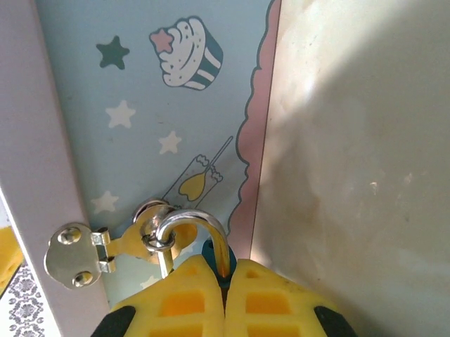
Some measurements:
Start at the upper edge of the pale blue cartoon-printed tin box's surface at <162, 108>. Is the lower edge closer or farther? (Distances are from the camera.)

farther

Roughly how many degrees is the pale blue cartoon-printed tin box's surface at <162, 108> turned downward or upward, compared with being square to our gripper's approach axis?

2 deg down

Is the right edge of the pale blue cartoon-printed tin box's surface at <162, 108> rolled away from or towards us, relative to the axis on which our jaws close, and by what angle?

28 deg away

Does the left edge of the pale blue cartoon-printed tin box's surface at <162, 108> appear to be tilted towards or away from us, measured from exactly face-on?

towards

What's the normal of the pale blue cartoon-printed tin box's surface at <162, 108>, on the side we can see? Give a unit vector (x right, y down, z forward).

[0.47, 0.40, -0.79]

